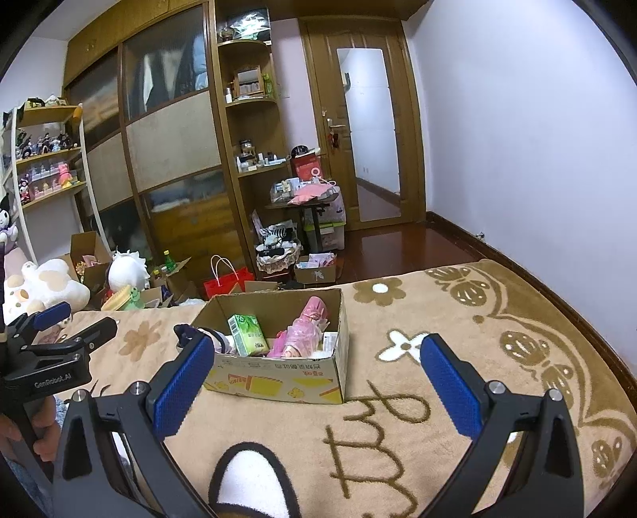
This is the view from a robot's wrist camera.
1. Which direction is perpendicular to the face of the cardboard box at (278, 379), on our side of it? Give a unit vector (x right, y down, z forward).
[-0.12, 0.48, -0.87]
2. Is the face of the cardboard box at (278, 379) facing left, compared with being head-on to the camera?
yes
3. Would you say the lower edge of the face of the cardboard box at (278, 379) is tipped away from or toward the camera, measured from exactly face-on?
away from the camera
